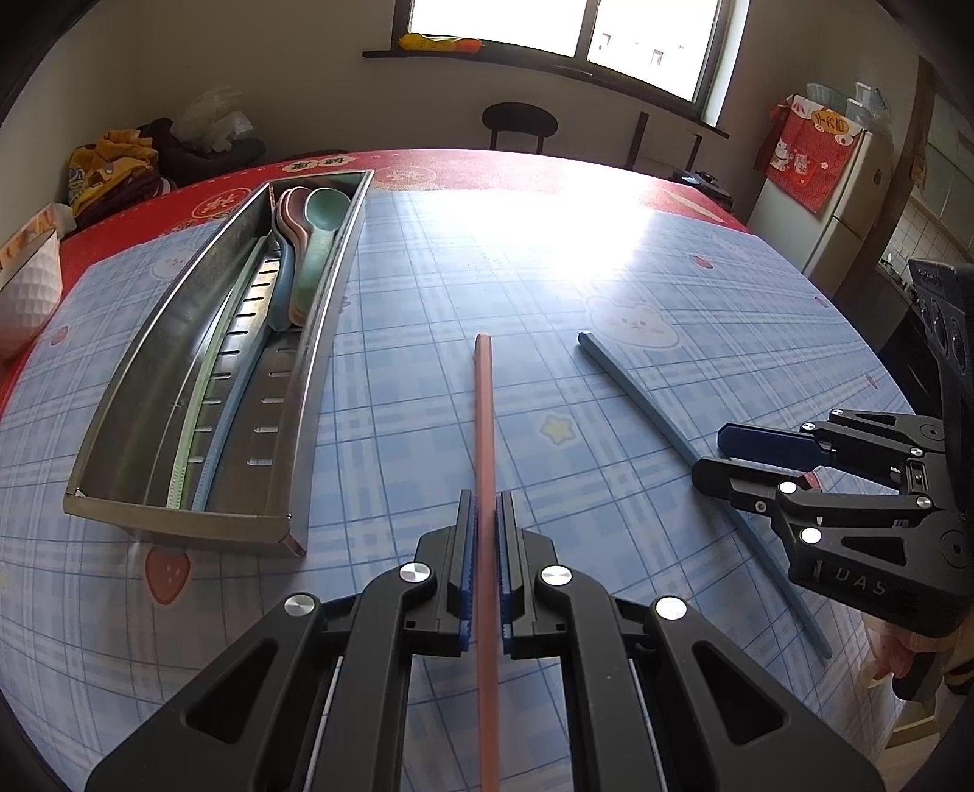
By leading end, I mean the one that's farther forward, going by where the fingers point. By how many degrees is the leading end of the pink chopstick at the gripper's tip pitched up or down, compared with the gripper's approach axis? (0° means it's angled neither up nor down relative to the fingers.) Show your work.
Ends: upper (483, 332); lower (488, 791)
Axis, lower to upper (right, down, forward): x=-0.01, y=-0.77, z=0.64
Fingers: x=-0.02, y=-0.24, z=0.97
Result: 36° up
